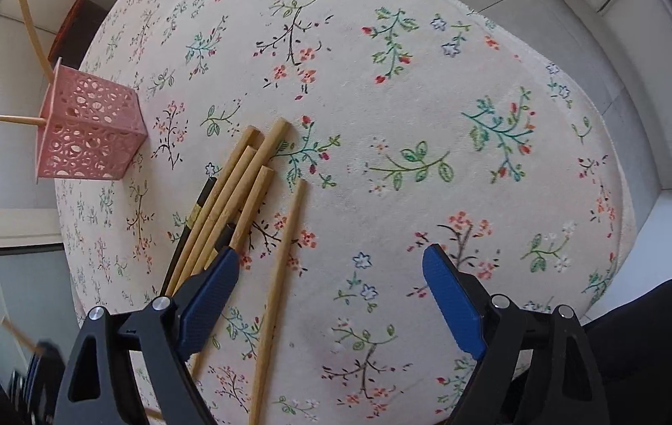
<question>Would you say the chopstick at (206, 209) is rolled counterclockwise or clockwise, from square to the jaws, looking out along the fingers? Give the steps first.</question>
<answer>Ends: upper (253, 126); lower (167, 295)
Axis, lower to upper (right, down, forward): x=0.57, y=-0.79, z=-0.22
Fingers: x=-0.02, y=-0.37, z=0.93
Result: Clockwise</answer>
